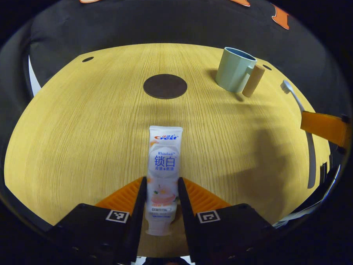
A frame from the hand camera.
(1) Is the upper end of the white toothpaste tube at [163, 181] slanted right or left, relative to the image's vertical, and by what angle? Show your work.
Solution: Ends: upper [168, 126]; lower [157, 235]
Result: right by 6 degrees
